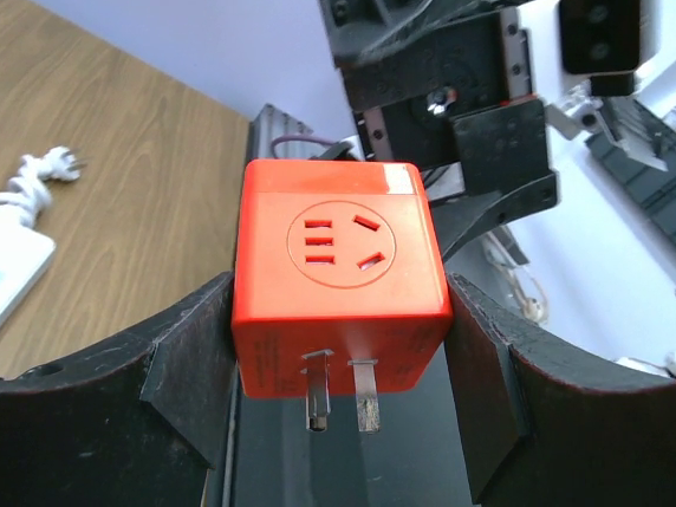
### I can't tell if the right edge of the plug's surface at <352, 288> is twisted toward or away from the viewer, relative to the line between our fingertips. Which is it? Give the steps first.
Normal (right, down, forward): x=0.11, y=-0.55, z=-0.83
Line between the fingertips: x=1.00, y=-0.01, z=-0.05
Result: away from the viewer

